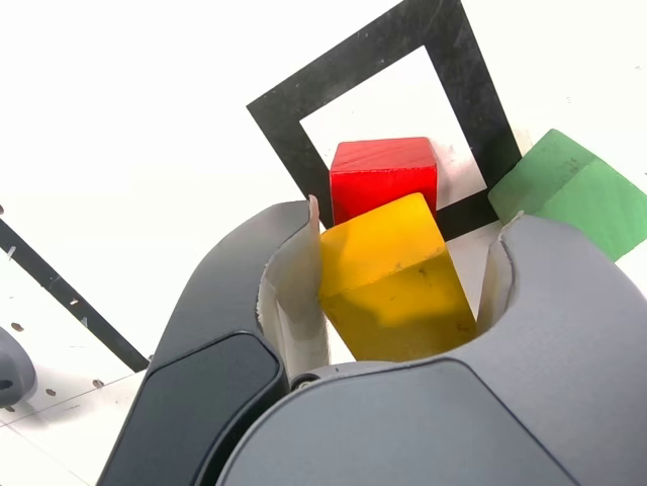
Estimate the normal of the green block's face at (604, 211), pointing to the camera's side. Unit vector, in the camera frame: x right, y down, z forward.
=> [-0.14, 0.43, -0.89]
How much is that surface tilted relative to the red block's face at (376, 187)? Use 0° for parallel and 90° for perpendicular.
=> 2 deg
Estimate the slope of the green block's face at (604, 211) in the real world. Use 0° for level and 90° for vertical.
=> 4 deg
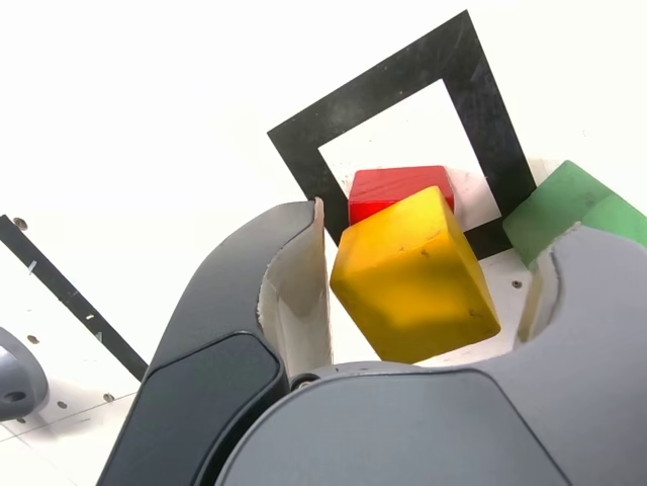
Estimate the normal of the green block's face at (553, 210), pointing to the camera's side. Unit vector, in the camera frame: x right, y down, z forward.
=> [-0.80, -0.57, -0.17]
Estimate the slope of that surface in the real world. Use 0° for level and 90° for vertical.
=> 89 deg
